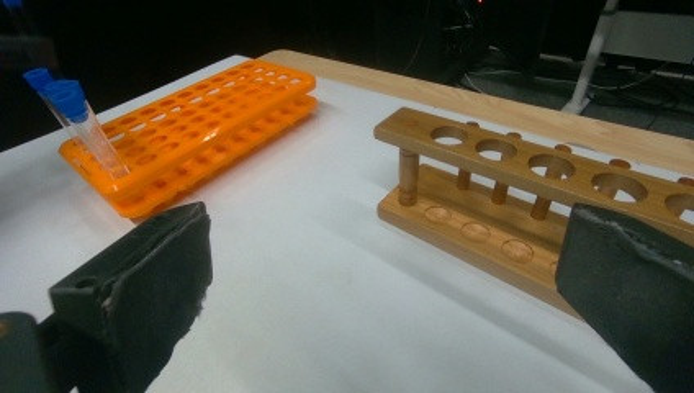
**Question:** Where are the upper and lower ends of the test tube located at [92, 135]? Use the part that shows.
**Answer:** [62, 89] and [120, 177]

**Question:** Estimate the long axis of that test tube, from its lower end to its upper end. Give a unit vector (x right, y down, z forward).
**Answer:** (-0.03, -0.70, -0.71)

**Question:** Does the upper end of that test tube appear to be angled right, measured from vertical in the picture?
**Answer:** no

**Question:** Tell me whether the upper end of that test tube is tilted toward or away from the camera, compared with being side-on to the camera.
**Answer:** toward

